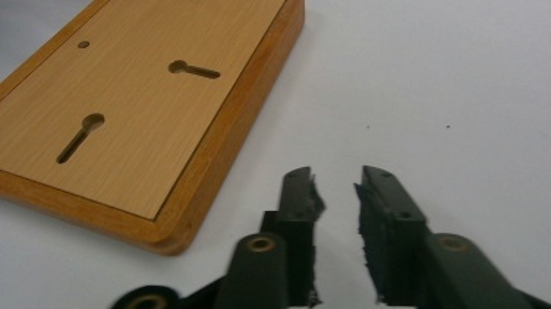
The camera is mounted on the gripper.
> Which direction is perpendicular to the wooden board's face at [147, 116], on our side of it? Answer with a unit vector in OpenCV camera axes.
x=-0.10, y=-0.54, z=-0.84
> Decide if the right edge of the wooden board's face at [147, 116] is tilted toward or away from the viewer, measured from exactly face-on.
Toward
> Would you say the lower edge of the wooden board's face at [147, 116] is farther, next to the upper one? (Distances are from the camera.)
Nope
